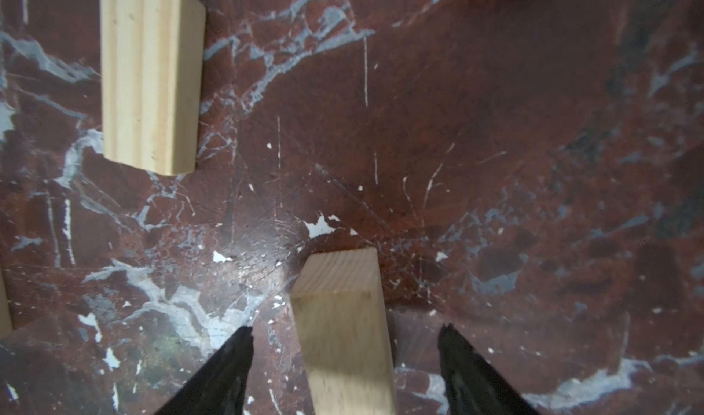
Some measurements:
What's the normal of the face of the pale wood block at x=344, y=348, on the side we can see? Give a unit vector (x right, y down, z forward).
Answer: (-0.09, 0.24, -0.97)
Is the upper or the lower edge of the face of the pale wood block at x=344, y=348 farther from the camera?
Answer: Lower
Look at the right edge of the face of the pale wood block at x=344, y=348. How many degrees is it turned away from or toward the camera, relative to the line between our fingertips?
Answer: Toward by 8°
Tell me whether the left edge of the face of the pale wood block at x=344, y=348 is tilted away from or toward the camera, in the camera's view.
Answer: Away
